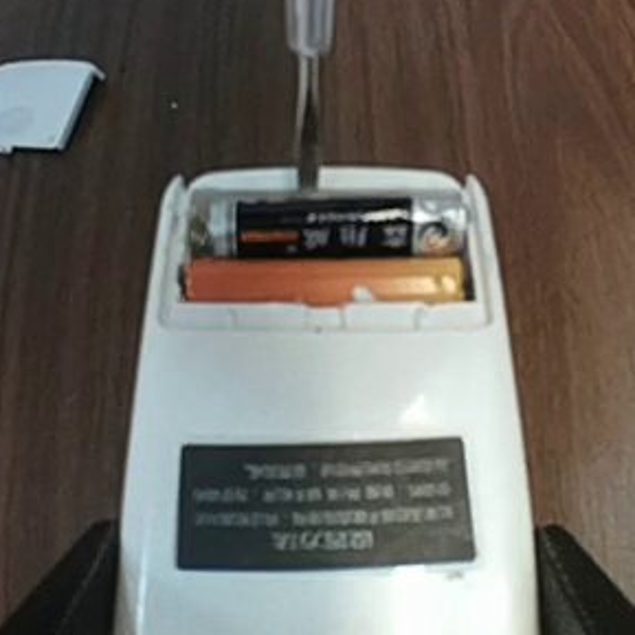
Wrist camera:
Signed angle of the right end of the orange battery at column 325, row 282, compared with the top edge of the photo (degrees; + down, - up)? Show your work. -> Ends: right column 464, row 281; left column 185, row 281
Result: 0
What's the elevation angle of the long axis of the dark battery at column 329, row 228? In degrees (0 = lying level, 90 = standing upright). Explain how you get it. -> Ends: right column 469, row 227; left column 190, row 228
Axis, left to right (right, down, forward): (1.00, 0.00, -0.03)
Up: (-0.28, -0.42, -0.87)
Result: 15°.
